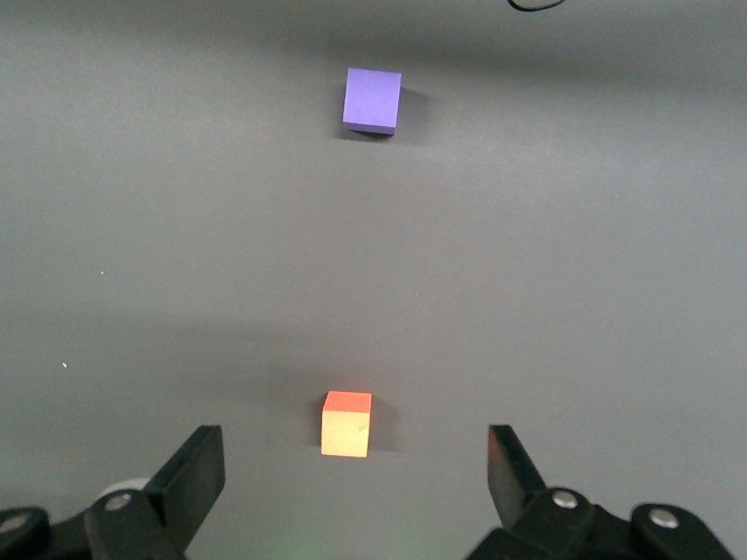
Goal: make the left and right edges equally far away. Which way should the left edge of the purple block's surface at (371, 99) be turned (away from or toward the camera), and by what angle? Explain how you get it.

Normal (right, down, forward): (-0.05, 0.16, -0.99)
Result: Turn it toward the camera by 3 degrees

